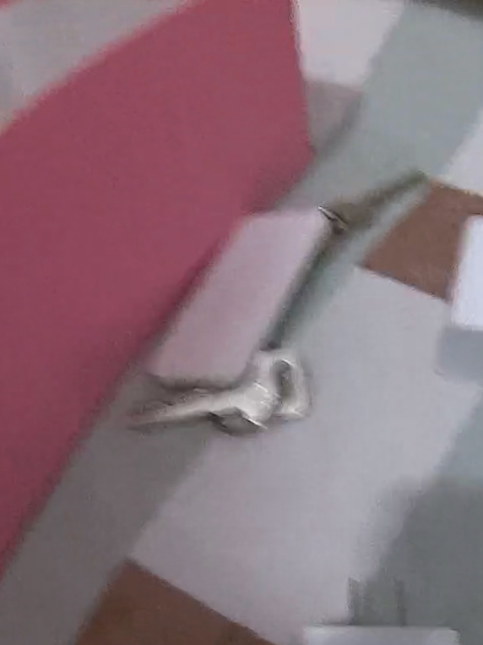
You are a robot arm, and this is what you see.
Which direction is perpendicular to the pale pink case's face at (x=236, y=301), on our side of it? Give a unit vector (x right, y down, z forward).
x=-0.34, y=-0.62, z=-0.71
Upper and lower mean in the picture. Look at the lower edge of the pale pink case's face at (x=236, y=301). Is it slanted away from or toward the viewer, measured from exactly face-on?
toward the viewer
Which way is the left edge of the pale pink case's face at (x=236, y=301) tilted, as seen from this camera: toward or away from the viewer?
away from the viewer
